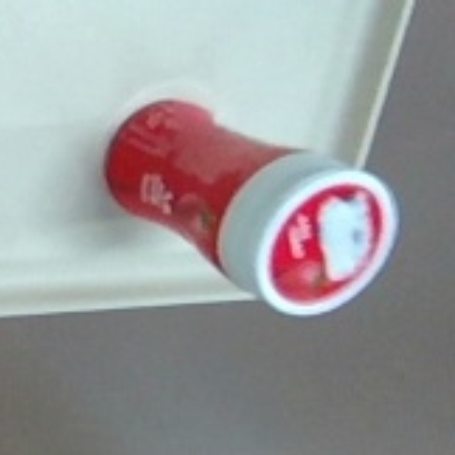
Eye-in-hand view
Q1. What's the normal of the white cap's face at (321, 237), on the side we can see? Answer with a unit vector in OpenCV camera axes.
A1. (0.59, 0.39, -0.71)

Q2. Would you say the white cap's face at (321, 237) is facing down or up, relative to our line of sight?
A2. down

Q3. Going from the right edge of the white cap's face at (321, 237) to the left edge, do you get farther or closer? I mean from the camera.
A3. closer

